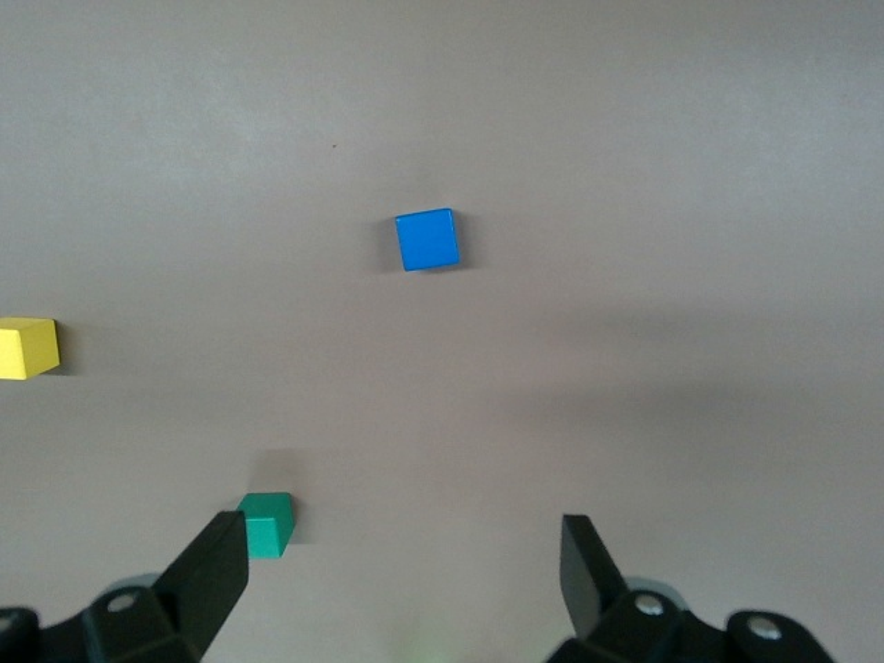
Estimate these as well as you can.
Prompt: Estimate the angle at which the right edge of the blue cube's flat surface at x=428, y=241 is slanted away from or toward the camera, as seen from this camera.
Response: Toward the camera by 1 degree.

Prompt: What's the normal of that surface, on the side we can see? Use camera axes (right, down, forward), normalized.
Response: [0.01, 0.21, -0.98]

